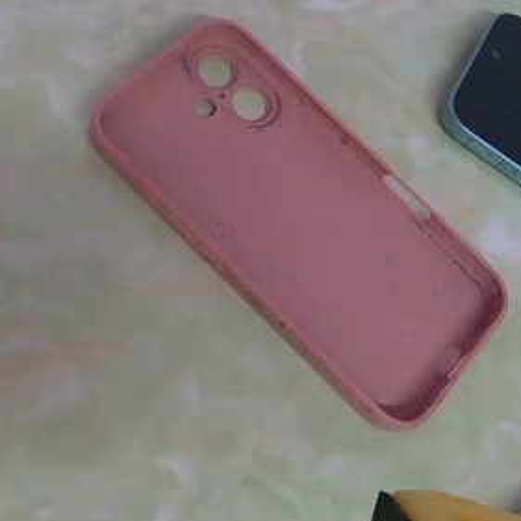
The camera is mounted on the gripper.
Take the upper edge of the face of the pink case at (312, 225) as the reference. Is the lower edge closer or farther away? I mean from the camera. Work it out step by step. Normal (right, down, forward): [0.34, -0.35, -0.87]
Result: closer
